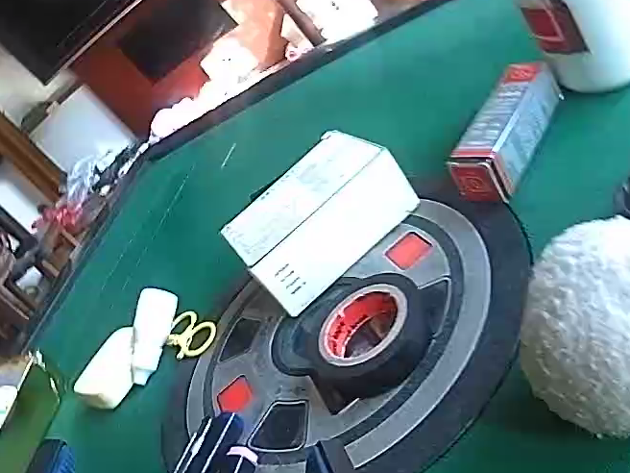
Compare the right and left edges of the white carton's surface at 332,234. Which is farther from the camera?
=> right
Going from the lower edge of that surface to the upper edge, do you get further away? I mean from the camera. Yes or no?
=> no
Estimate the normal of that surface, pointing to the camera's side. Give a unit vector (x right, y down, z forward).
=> [0.39, 0.31, -0.87]
